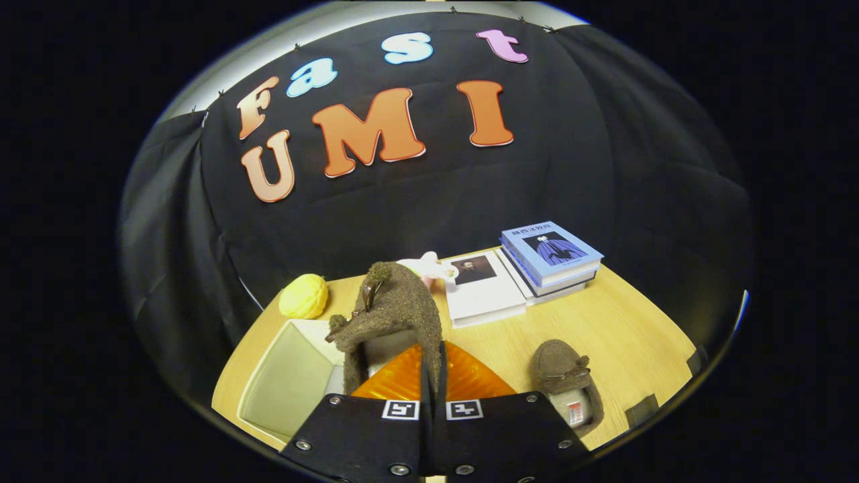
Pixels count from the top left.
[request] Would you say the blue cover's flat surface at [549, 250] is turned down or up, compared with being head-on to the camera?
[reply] Up.
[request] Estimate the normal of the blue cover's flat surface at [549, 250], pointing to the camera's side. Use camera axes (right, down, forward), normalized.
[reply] x=-0.25, y=-0.88, z=-0.40
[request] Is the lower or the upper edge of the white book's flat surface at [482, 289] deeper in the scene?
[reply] Upper.
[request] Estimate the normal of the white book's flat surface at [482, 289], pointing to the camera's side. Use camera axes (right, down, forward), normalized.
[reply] x=-0.23, y=-0.89, z=-0.40
